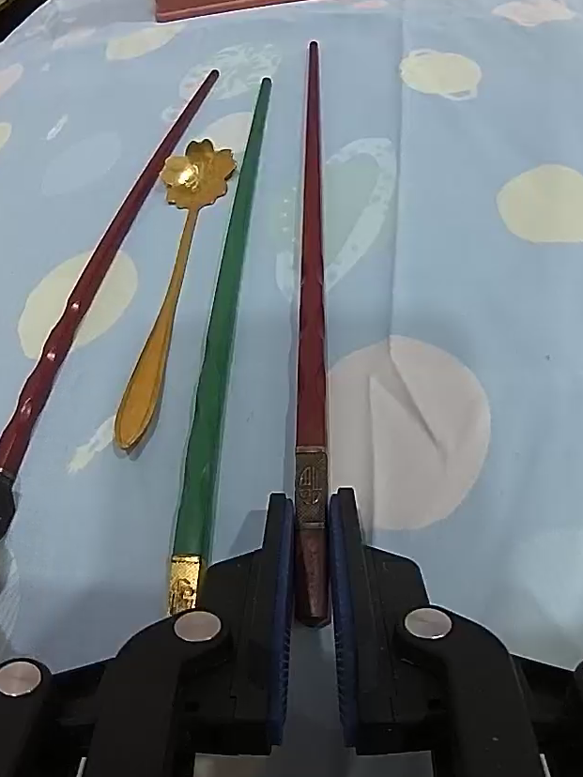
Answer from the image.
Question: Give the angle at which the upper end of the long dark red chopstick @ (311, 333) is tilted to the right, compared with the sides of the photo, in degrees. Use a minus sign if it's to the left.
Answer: 0

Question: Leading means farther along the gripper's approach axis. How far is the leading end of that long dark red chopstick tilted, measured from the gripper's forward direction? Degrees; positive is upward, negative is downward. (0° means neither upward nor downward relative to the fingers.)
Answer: 42

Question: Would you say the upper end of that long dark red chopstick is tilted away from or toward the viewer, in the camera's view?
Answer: away from the viewer

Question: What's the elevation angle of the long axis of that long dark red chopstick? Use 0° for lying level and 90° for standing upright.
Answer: 1°

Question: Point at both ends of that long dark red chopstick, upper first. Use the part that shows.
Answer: (313, 41) and (311, 626)

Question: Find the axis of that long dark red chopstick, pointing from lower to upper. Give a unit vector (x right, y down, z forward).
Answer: [0.02, -0.85, 0.52]

